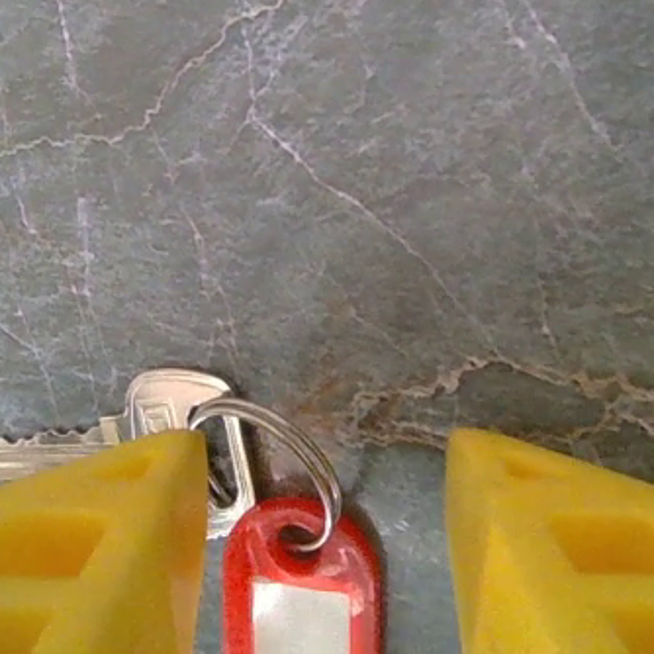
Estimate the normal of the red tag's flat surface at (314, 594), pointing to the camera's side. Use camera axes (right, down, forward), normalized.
x=-0.38, y=0.32, z=-0.87

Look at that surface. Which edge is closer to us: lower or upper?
The upper edge.

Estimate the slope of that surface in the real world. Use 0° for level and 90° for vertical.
2 deg.

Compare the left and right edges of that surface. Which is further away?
The left edge.

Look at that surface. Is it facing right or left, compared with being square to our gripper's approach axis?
Left.

